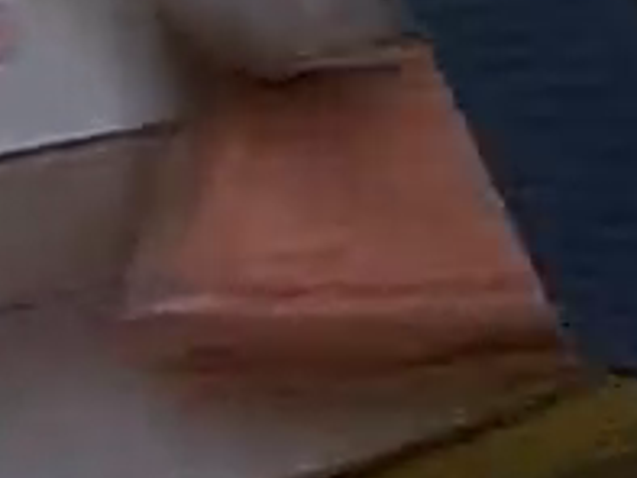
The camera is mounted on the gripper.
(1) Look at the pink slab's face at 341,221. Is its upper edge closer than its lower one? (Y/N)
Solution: N
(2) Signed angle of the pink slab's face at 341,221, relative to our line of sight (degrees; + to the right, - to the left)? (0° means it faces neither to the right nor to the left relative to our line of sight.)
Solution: -4
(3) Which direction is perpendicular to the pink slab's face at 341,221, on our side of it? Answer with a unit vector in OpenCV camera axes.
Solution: (-0.06, -0.59, -0.81)
